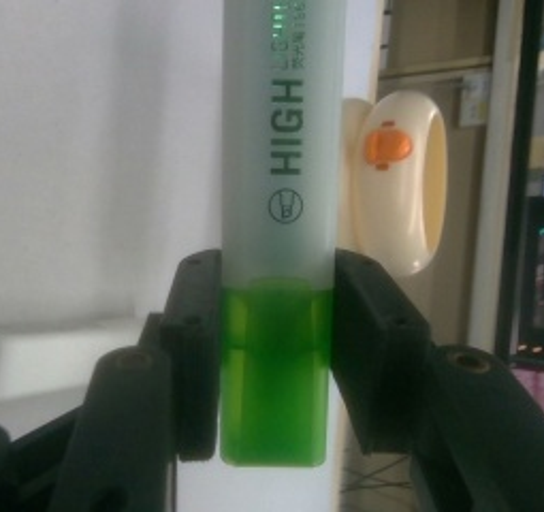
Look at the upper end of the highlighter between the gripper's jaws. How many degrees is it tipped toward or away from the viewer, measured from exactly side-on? 4 deg toward
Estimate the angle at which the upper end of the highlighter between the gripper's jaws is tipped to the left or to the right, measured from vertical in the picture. 3 deg right
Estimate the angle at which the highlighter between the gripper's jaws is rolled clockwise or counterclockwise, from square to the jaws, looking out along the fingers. 2 deg CW
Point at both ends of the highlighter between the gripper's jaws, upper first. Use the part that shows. (x=289, y=0) and (x=268, y=467)
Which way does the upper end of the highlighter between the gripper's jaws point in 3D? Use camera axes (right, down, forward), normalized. x=0.04, y=-0.99, z=-0.10
